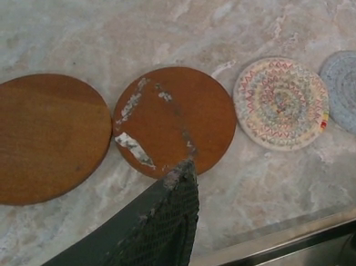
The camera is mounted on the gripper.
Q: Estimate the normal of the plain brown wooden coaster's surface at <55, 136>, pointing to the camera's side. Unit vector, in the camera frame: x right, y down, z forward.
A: [0.03, -0.31, -0.95]
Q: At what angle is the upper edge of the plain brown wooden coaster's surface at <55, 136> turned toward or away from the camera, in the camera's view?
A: Away from the camera by 19 deg
